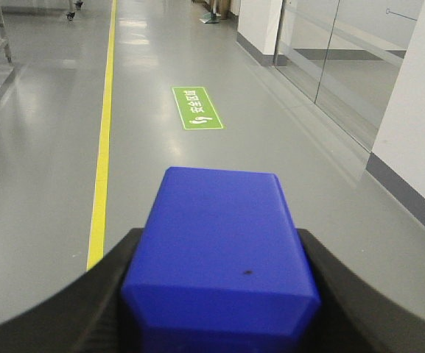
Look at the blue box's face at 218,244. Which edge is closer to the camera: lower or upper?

Lower

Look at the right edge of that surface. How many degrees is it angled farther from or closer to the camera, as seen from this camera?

Farther by 5°

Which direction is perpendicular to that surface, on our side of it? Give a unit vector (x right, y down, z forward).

x=0.04, y=-0.91, z=-0.41

